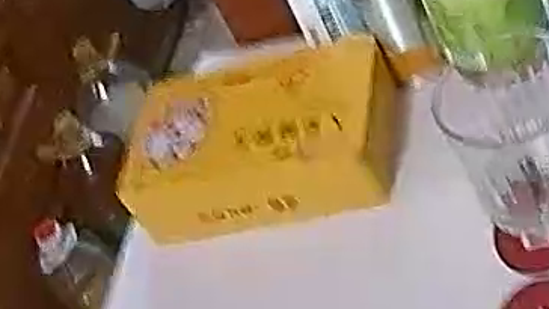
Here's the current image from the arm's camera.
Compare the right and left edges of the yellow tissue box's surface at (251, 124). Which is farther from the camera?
left
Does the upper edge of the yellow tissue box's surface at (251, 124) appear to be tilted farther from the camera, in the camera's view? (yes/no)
yes
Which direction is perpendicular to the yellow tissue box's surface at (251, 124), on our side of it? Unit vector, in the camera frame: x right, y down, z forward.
x=-0.43, y=-0.61, z=-0.66
